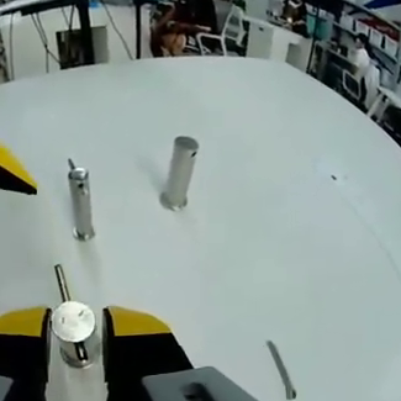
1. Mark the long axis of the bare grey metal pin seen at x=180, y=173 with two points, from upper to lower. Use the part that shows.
x=188, y=137 and x=171, y=209
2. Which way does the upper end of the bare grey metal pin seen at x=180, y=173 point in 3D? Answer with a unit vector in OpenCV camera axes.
[0.25, -0.69, -0.68]
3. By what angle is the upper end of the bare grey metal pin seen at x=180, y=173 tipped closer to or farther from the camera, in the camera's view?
39° closer
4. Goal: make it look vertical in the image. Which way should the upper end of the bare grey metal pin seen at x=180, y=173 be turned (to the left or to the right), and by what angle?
turn it 13° left
